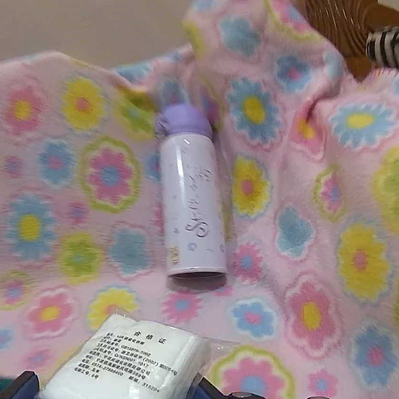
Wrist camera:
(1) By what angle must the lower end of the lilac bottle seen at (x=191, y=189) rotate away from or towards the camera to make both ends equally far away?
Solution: Turn it away from the camera by 24 degrees
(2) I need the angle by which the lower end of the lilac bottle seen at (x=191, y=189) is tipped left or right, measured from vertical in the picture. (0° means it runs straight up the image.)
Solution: Right by 3 degrees
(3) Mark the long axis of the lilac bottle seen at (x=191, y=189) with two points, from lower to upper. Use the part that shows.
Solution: (x=194, y=276) and (x=184, y=104)
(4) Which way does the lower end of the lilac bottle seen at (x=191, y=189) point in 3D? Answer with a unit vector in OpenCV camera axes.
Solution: [0.04, 0.93, -0.36]
